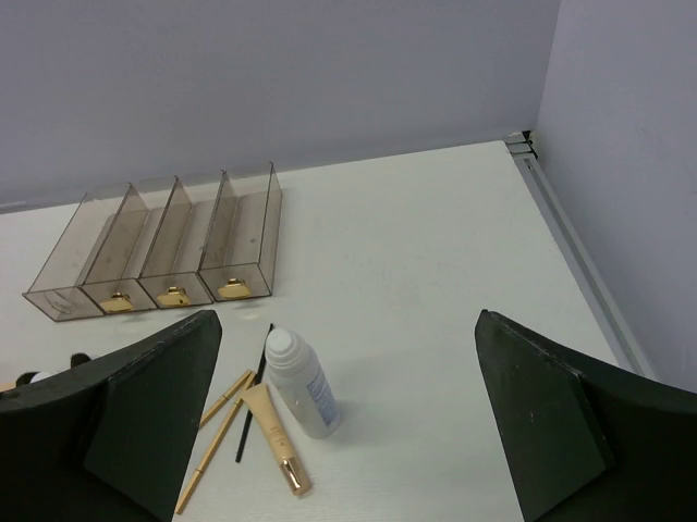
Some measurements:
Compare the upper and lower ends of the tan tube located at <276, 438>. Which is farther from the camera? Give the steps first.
Ends: upper <251, 387>; lower <304, 492>
Axis, lower to upper (right, down, forward): [-0.52, -0.56, 0.64]
Result: upper
